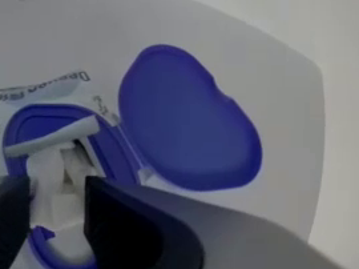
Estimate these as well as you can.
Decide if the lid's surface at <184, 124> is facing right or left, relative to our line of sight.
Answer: Right
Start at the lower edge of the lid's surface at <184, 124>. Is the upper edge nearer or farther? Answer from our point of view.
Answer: Farther
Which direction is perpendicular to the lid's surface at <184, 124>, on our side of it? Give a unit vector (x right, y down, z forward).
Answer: [0.25, -0.21, -0.95]
